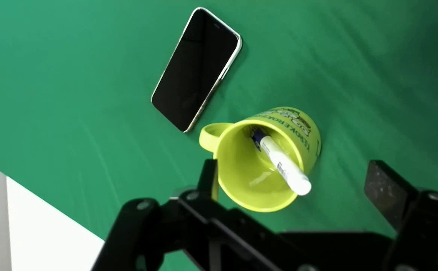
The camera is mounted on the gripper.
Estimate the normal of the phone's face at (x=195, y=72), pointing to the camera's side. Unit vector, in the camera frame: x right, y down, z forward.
[-0.49, 0.22, -0.85]

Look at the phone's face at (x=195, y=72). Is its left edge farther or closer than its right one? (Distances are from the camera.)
Farther.

